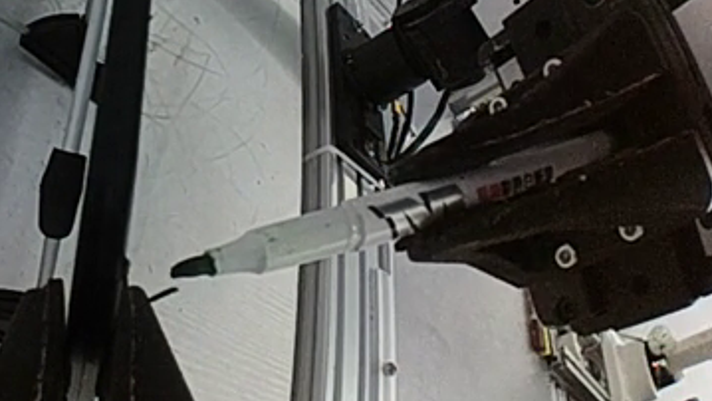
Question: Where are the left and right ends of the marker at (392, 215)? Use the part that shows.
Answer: (170, 270) and (608, 136)

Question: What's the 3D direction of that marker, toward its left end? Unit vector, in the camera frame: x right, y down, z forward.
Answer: [-0.81, 0.20, -0.55]

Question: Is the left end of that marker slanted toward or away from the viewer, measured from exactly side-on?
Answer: Toward the viewer

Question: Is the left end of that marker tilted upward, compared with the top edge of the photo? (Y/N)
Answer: N

